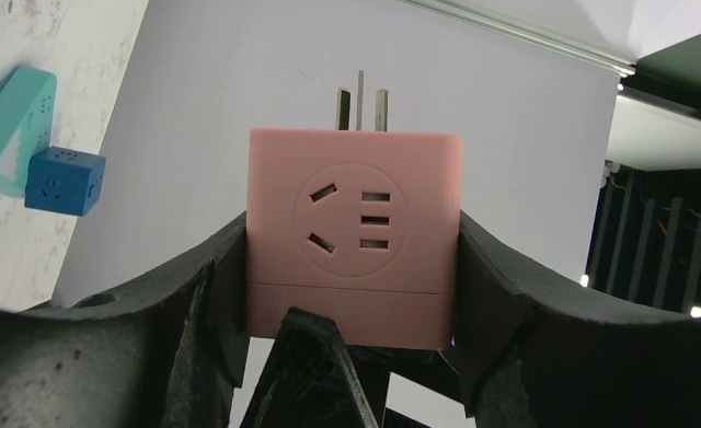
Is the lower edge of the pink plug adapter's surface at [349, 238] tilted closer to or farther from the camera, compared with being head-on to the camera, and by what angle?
6° farther from the camera.
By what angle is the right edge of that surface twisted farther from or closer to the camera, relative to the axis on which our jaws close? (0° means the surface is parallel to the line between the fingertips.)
3° closer to the camera.
